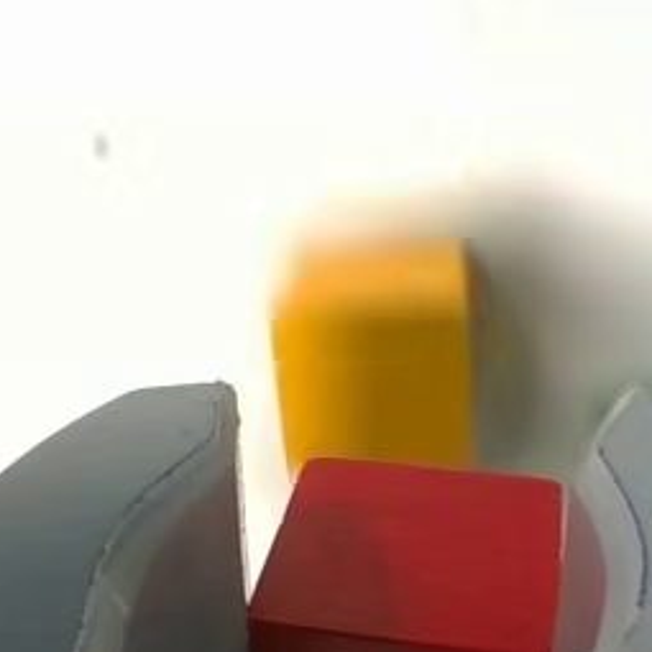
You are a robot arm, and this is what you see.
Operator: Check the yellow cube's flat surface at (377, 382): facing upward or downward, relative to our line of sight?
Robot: Down
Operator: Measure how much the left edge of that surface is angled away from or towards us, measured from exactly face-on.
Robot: Away by 6°
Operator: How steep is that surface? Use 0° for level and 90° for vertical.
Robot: 1°
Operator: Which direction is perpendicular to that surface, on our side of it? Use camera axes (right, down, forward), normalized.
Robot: [-0.14, 0.35, -0.93]
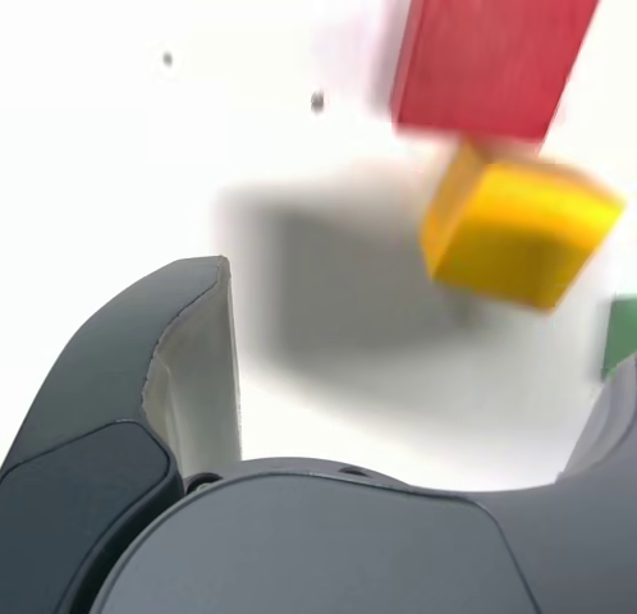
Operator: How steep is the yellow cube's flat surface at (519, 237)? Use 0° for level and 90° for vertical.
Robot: 9°
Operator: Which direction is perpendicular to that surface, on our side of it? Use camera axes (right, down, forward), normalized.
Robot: [-0.17, 0.58, -0.79]
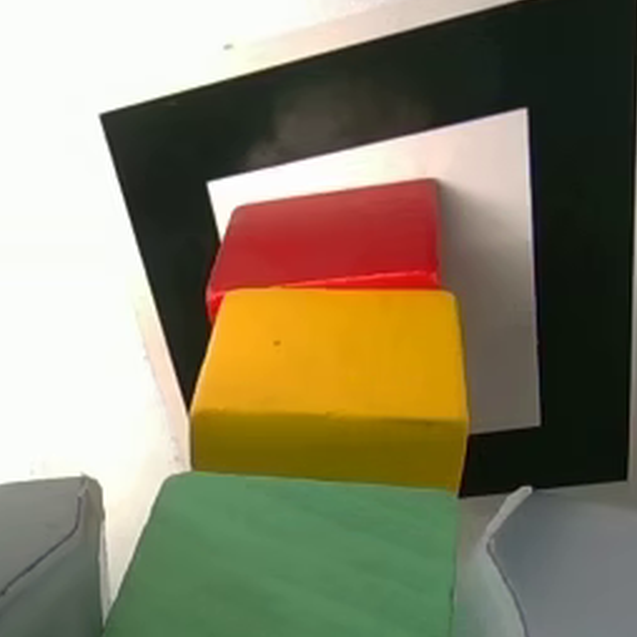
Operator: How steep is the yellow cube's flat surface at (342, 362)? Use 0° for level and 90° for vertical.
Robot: 86°
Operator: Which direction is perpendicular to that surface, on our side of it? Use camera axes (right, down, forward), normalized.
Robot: [-0.03, -0.85, -0.52]
